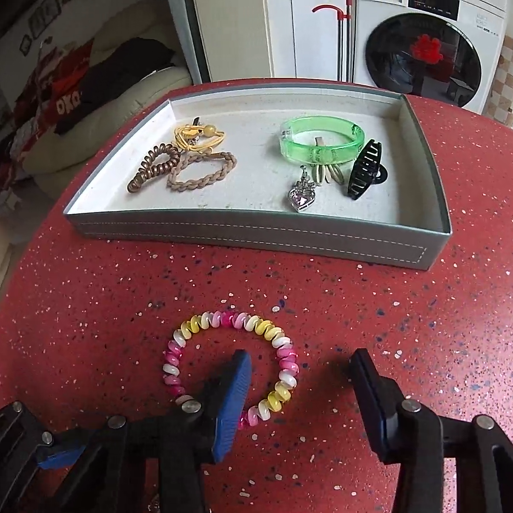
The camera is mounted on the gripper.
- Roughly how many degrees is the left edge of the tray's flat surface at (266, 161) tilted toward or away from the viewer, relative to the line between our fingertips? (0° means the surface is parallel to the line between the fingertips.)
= Away by 3°
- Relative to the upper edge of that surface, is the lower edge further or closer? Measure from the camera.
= Closer
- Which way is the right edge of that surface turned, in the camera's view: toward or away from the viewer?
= Toward
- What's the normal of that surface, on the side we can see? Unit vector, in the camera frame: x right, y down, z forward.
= [-0.18, -0.56, -0.81]
